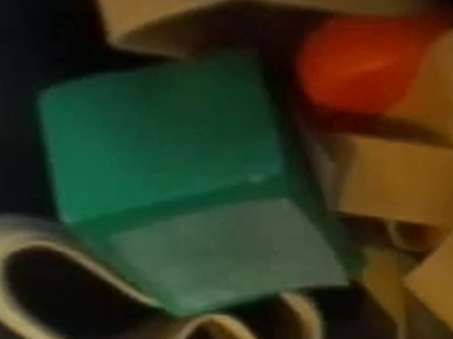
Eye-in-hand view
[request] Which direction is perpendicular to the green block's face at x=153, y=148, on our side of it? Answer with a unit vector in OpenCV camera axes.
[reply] (-0.44, -0.29, -0.85)
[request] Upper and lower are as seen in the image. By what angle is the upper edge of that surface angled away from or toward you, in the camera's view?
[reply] Away by 20°.
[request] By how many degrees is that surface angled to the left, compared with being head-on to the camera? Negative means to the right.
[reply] 30
